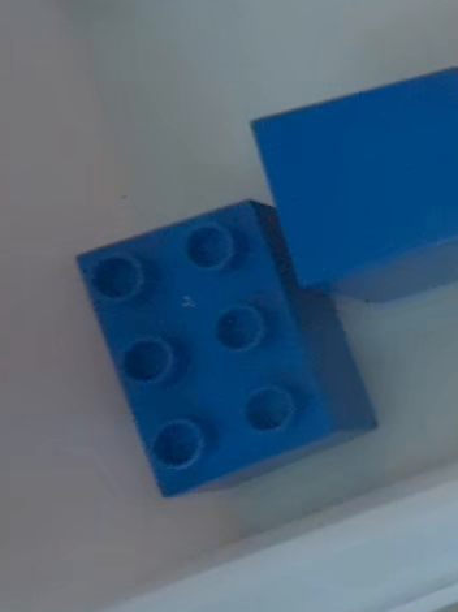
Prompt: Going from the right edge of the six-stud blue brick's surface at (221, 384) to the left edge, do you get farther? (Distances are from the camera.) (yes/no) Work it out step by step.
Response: Normal (right, down, forward): [-0.50, -0.07, -0.86]
Result: Yes

